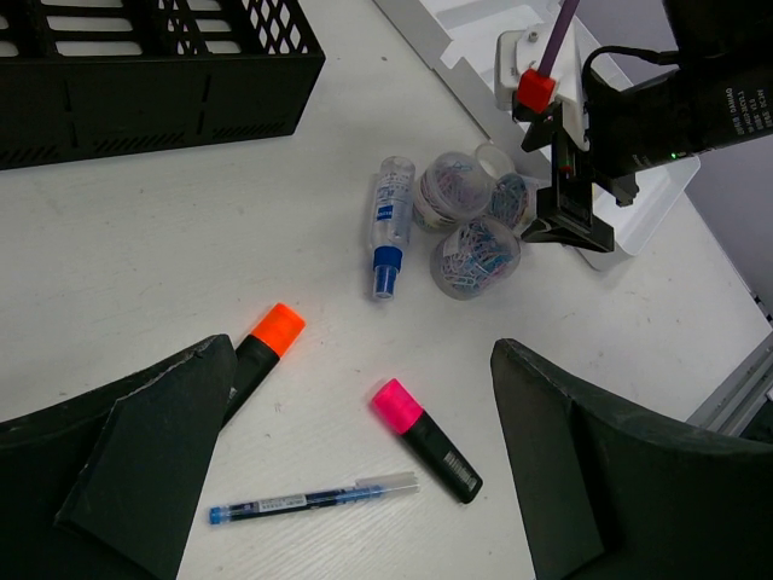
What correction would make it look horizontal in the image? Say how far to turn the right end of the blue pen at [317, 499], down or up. Turn it down by 10°.
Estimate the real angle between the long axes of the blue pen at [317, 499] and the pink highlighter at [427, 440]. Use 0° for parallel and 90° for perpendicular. 51°.
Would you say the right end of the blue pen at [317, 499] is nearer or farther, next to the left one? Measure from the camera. Farther.
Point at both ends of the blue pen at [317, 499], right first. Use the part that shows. [417, 481] and [209, 518]
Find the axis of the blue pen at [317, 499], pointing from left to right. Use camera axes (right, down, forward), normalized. [0.87, 0.04, 0.49]
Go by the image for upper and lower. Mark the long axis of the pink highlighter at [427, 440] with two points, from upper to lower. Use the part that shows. [381, 388] and [477, 495]
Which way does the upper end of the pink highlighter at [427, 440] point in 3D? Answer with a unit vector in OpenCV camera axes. [-0.66, -0.75, -0.06]
